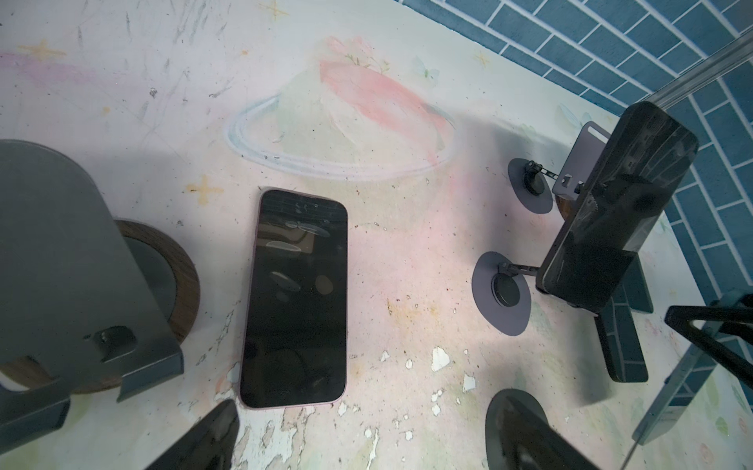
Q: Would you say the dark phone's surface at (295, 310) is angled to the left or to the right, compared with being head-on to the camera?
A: Right.
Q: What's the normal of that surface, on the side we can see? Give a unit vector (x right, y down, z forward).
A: (0.42, -0.36, -0.83)
